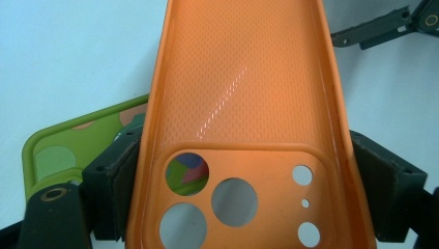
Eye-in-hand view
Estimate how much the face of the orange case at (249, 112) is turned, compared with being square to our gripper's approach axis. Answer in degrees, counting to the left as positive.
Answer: -1
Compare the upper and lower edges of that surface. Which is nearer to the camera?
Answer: lower
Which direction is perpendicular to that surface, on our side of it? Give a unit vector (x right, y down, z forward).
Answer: x=0.02, y=-0.37, z=-0.93
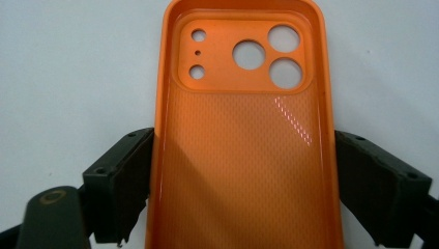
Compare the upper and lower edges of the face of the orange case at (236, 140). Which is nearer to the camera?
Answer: lower
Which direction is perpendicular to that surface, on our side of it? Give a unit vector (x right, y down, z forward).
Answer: x=-0.01, y=-0.24, z=-0.97
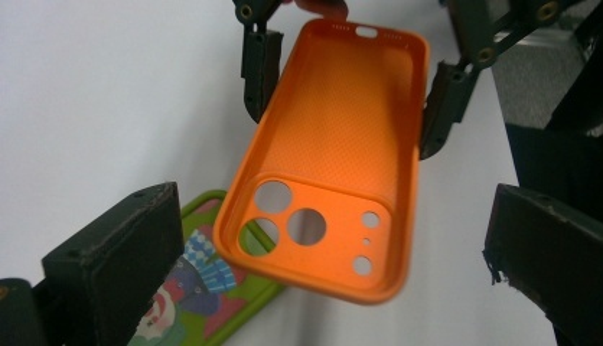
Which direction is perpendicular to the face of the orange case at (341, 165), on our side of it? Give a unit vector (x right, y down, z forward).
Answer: x=0.00, y=-0.47, z=-0.88
